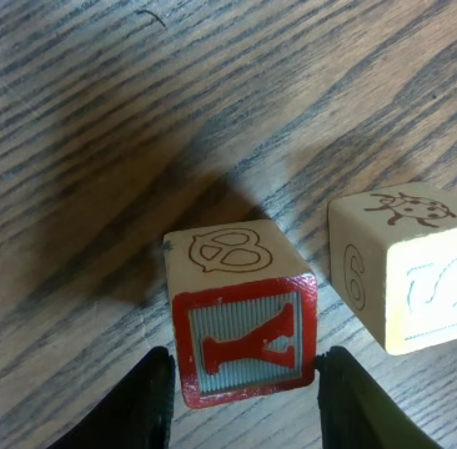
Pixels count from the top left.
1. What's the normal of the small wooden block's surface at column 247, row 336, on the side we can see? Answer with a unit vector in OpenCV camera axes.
x=0.10, y=0.32, z=-0.94
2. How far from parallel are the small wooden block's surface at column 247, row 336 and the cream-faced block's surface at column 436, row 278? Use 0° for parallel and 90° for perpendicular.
4°
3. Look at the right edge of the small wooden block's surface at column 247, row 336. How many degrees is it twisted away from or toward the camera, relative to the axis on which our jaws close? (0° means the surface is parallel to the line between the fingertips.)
8° away from the camera
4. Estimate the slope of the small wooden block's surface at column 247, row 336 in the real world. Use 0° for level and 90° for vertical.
5°
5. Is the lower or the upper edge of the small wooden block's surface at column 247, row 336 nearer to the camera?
the upper edge
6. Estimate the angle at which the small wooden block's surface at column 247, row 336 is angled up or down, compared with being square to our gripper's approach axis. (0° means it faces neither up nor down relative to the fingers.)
7° up
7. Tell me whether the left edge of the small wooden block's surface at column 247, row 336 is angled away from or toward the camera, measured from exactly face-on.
toward the camera
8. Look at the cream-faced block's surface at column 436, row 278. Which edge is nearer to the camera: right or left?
the left edge
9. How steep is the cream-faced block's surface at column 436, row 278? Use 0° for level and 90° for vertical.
1°
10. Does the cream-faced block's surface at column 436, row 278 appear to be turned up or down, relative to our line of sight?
down
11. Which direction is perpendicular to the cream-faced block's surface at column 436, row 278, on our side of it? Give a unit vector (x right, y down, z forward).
x=0.16, y=0.34, z=-0.93
